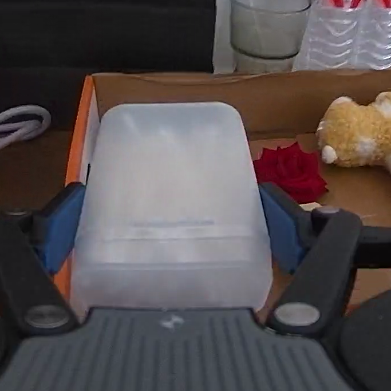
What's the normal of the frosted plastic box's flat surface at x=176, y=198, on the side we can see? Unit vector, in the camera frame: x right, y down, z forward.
(0.03, -0.71, -0.71)

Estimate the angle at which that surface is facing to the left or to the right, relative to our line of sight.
0 degrees

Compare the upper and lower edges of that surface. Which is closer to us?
the lower edge

